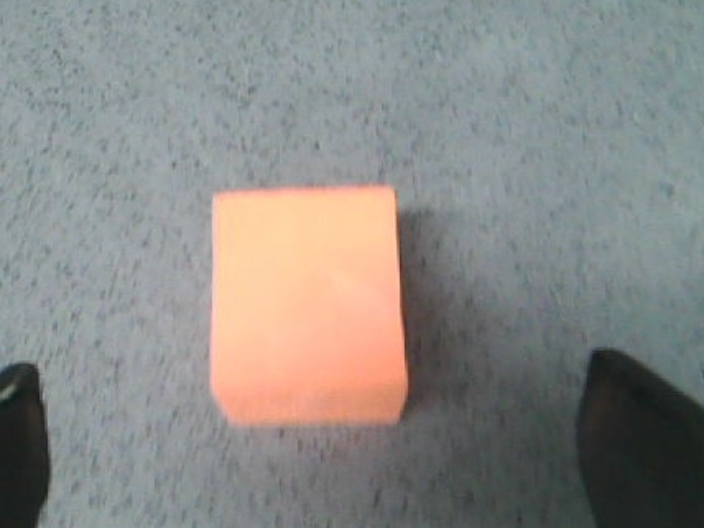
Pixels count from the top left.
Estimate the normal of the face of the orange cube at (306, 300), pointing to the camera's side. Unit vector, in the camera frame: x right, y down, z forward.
[0.03, -0.36, -0.93]

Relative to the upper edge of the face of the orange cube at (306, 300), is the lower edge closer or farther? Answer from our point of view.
closer

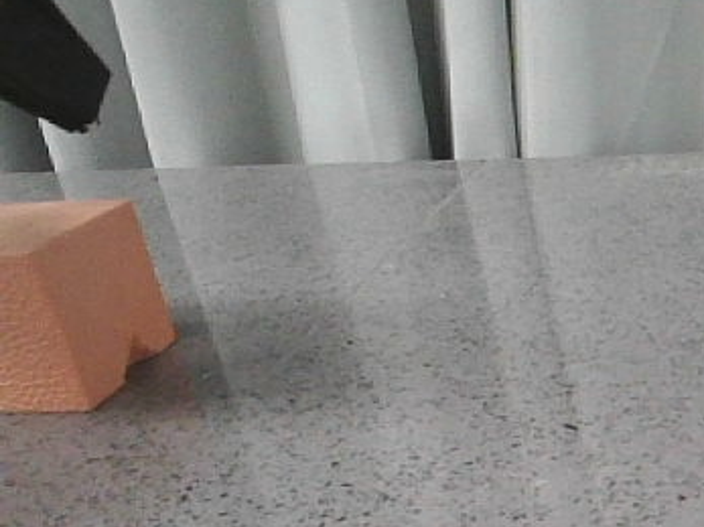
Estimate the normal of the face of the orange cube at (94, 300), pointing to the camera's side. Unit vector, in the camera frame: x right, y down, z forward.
[0.92, -0.04, -0.39]

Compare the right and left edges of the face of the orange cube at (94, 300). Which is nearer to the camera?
the left edge

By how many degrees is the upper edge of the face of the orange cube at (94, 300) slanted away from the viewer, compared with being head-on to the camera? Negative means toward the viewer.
4

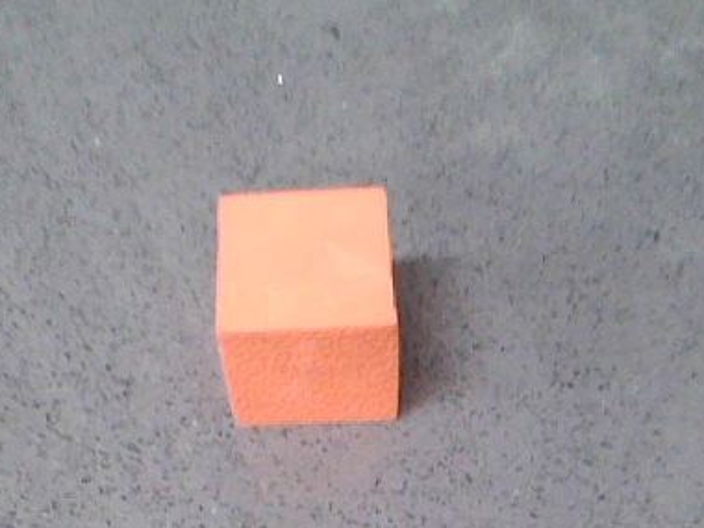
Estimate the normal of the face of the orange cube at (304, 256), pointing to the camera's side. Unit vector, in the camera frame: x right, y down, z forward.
[-0.01, -0.67, -0.75]

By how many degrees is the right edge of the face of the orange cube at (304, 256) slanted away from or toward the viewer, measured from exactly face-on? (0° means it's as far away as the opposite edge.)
toward the viewer by 4°

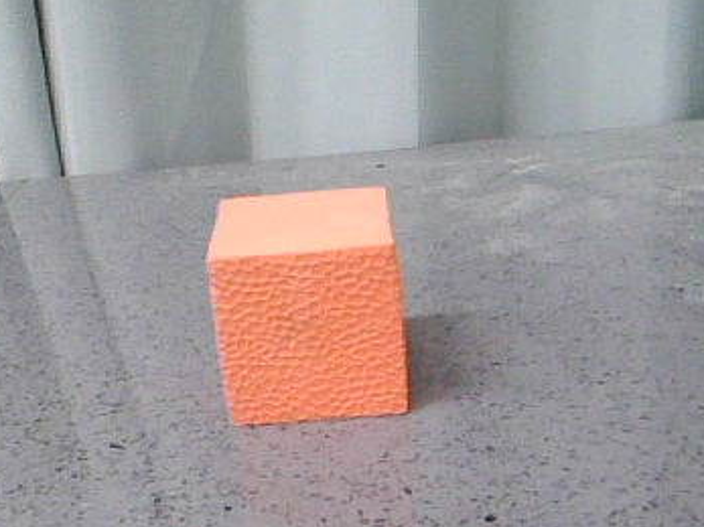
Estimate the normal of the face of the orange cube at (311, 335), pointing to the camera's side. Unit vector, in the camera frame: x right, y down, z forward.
[0.03, 0.36, -0.93]

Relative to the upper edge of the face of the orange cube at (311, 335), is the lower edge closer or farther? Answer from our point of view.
farther

